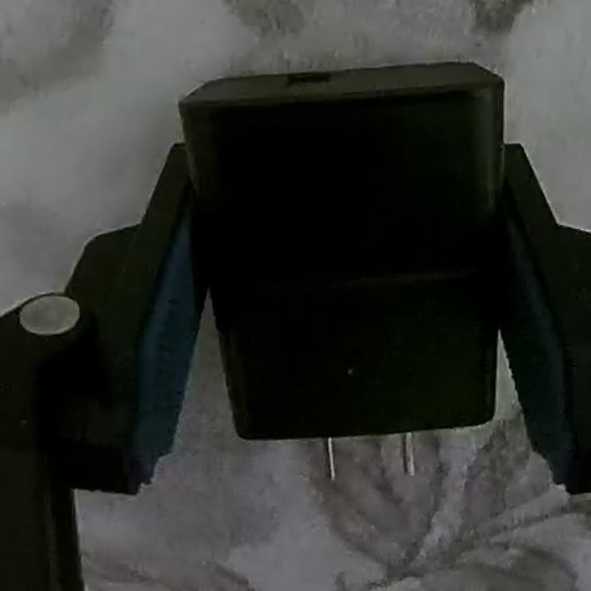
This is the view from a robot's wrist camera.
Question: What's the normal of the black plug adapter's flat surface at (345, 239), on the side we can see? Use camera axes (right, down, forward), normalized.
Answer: x=-0.08, y=0.49, z=-0.87

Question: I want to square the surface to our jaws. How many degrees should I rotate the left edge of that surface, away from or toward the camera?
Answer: Turn it 2 deg toward the camera

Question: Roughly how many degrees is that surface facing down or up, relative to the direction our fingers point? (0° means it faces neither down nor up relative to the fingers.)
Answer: 10 deg up

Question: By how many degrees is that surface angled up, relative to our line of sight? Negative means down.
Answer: -25

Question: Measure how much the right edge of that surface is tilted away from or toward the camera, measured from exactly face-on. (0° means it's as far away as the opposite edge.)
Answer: 1 deg toward

